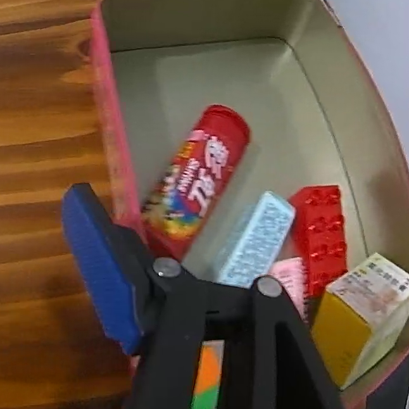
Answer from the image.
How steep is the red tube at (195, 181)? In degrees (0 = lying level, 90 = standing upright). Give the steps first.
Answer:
Ends: lower (152, 248); upper (232, 110)
Axis, upper to lower (right, down, forward): x=-0.44, y=0.75, z=-0.49
Up: x=0.37, y=-0.32, z=-0.87
Result: 1 degree.
